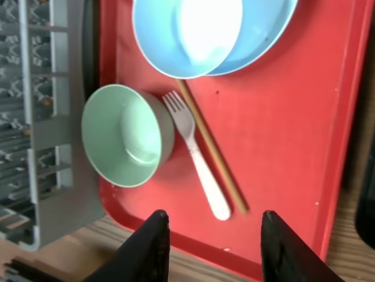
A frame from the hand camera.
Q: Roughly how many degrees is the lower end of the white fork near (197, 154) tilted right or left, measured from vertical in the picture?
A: 22° right
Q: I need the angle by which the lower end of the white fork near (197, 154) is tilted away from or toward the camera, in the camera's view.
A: 3° away from the camera
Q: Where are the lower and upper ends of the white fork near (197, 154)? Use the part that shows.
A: (224, 220) and (171, 91)
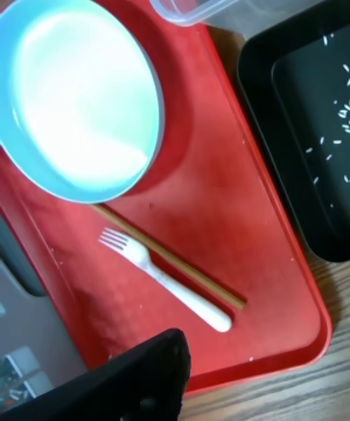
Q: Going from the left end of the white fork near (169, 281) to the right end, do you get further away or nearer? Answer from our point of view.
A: nearer
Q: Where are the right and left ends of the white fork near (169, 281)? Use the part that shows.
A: (229, 329) and (104, 229)
